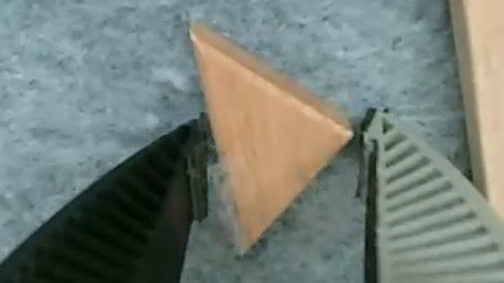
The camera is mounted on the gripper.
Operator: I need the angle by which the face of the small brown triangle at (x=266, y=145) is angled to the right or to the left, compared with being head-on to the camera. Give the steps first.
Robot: Normal (right, down, forward): [-0.03, 0.56, -0.82]
Result: To the left by 1 degree
